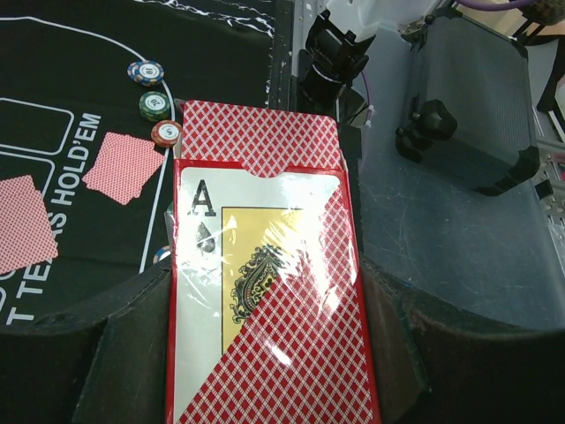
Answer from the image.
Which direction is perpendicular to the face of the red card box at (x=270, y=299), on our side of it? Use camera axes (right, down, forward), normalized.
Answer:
[0.18, -0.34, -0.92]
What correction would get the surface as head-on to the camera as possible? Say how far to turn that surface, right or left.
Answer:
Turn it left by 9°.
